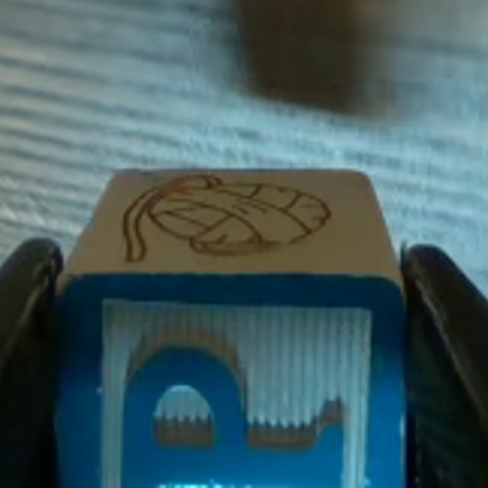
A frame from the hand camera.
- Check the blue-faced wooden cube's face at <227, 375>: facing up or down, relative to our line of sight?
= down
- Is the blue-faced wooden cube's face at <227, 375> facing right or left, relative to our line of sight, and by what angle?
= right by 1°
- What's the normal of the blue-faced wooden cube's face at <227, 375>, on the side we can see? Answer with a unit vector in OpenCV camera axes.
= (0.04, 0.34, -0.94)
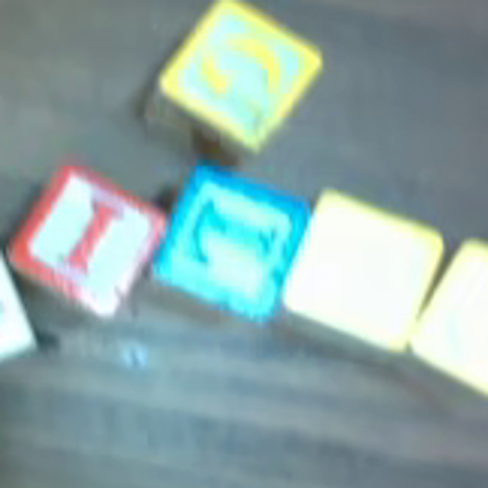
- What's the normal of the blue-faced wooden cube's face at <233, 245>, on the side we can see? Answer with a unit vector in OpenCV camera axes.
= (0.23, -0.14, -0.96)
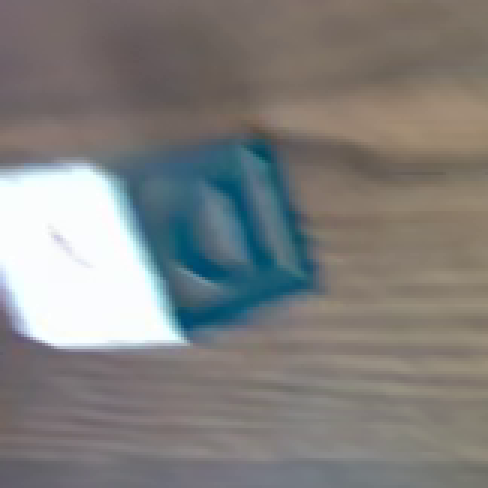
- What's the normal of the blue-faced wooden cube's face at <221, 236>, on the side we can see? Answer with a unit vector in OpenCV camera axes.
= (0.65, -0.07, -0.75)
